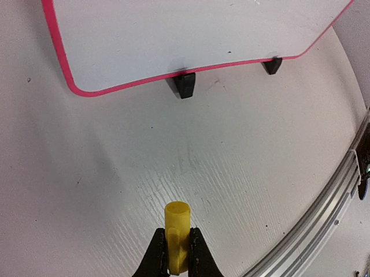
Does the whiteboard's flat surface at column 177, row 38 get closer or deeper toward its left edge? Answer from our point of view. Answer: Closer
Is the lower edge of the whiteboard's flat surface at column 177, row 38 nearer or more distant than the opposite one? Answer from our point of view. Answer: More distant
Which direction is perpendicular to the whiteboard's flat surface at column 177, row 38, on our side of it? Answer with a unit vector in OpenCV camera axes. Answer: x=0.42, y=0.88, z=-0.23
